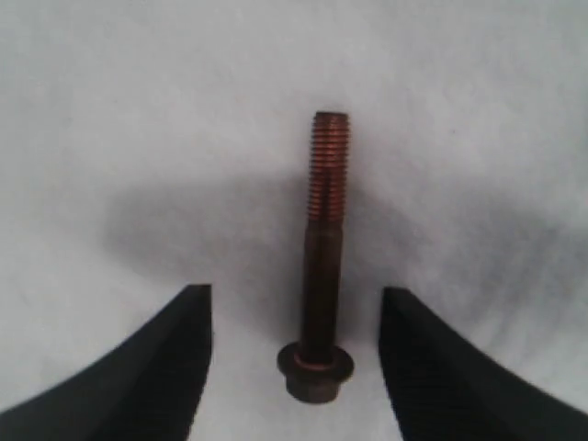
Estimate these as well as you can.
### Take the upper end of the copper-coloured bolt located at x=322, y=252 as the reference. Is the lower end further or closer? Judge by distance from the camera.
further

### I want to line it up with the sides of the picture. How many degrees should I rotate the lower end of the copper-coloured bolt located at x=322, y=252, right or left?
turn it right by 4°

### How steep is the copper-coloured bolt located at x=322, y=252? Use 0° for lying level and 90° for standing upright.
5°

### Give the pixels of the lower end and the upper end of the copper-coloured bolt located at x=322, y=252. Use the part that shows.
x=312, y=403 and x=331, y=112

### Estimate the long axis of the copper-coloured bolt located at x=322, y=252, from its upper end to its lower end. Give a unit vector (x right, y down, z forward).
[-0.05, 0.98, 0.21]

